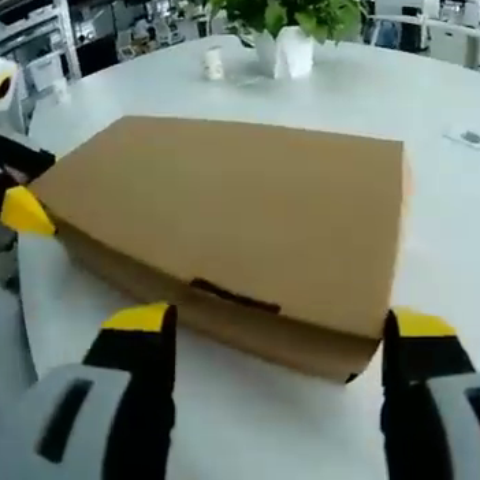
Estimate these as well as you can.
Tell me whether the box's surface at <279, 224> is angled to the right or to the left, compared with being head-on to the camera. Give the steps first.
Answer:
Normal (right, down, forward): (-0.26, -0.64, -0.72)
Result: left
